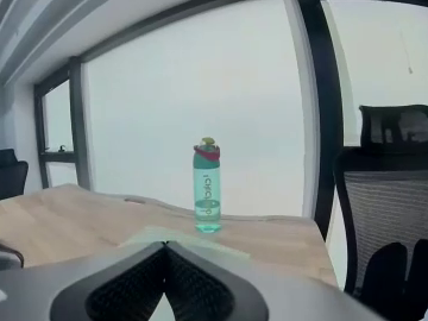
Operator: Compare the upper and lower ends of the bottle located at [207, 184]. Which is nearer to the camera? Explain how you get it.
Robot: Ends: upper [205, 138]; lower [208, 232]
Axis, lower to upper (right, down, forward): (-0.04, -0.99, -0.14)
Result: upper
